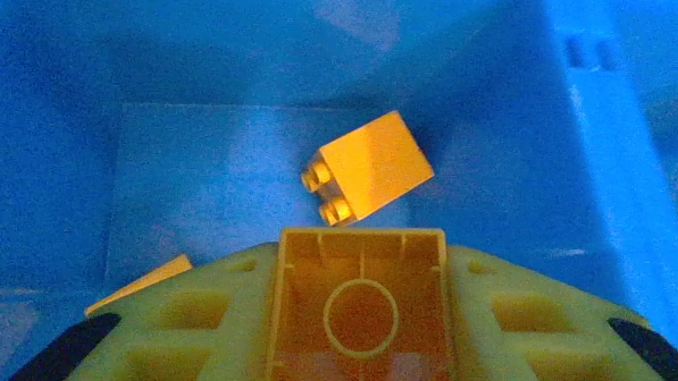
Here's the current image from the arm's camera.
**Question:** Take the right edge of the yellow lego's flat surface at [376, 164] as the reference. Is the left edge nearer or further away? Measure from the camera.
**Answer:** Nearer

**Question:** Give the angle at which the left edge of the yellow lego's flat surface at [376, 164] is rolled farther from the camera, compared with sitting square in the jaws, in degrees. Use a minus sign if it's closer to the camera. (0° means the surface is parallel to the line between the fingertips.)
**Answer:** -19

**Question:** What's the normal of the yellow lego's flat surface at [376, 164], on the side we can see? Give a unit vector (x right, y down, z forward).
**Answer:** (0.27, -0.16, -0.95)

